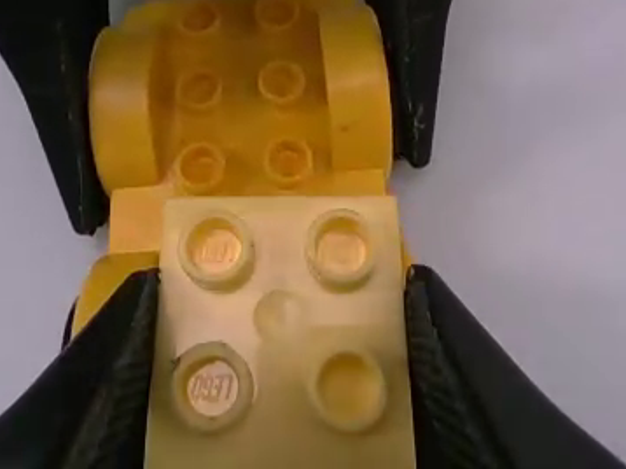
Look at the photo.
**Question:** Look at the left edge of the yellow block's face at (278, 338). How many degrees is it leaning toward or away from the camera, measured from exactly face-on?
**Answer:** away by 4°

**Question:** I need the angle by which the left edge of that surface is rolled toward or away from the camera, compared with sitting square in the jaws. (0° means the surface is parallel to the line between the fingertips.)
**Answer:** away by 3°

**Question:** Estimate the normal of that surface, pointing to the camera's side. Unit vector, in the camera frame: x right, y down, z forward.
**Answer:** x=-0.03, y=-0.22, z=-0.98

